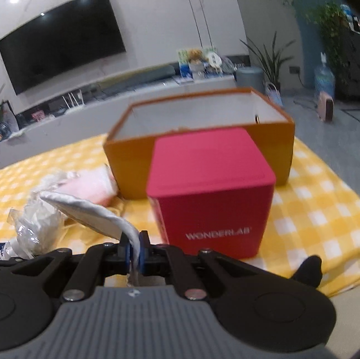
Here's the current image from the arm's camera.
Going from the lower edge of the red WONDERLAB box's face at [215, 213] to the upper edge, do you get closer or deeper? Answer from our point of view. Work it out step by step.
Normal (right, down, forward): (0.02, 0.58, -0.81)
Result: closer

